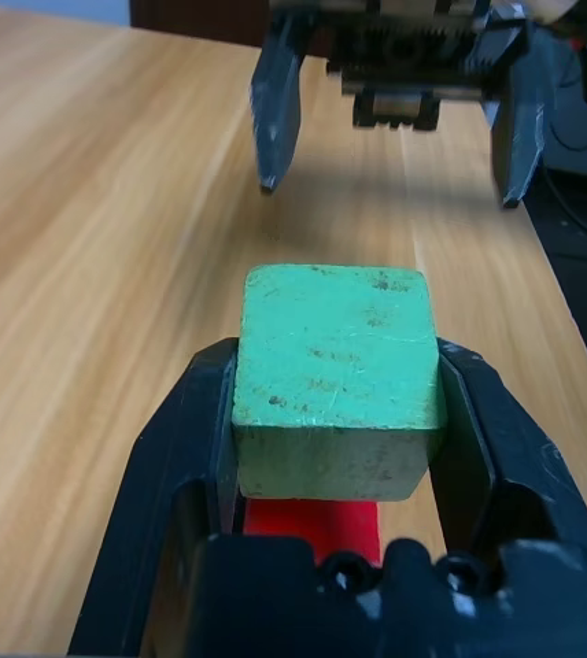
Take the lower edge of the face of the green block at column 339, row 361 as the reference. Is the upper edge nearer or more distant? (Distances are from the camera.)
more distant
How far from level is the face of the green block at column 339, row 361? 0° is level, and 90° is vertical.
12°
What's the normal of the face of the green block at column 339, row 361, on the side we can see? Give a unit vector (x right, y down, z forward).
(0.05, -0.60, -0.80)
